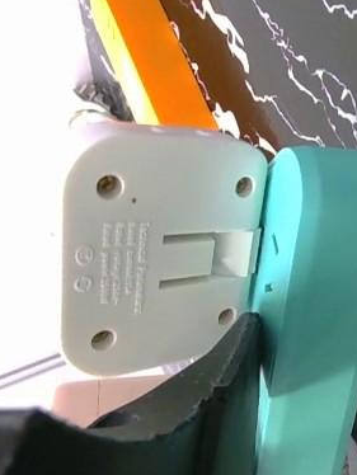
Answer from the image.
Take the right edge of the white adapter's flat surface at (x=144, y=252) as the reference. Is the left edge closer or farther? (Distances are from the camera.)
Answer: Closer.
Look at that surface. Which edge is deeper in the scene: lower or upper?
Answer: Lower.
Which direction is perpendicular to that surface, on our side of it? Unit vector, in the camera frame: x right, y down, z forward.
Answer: x=0.39, y=0.34, z=-0.85
